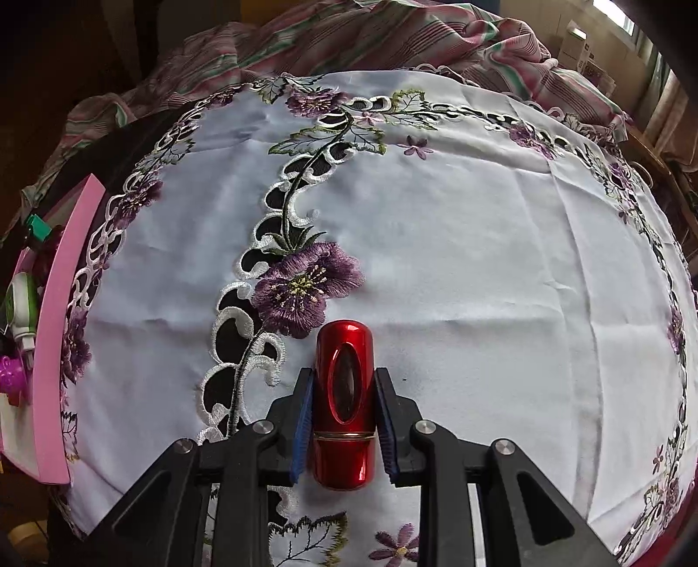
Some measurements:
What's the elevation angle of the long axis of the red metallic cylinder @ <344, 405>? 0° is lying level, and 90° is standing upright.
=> 4 degrees.
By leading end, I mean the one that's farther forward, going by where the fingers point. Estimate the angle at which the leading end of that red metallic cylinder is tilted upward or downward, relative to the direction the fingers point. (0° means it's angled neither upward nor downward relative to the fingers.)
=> 58 degrees up.
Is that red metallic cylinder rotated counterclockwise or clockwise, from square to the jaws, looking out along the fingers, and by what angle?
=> 0 degrees.
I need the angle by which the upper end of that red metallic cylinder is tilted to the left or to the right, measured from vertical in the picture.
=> 0 degrees.
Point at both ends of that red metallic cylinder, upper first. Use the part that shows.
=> <344, 320> and <344, 490>
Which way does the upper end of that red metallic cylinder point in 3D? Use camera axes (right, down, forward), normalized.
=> (-0.01, -0.93, 0.37)
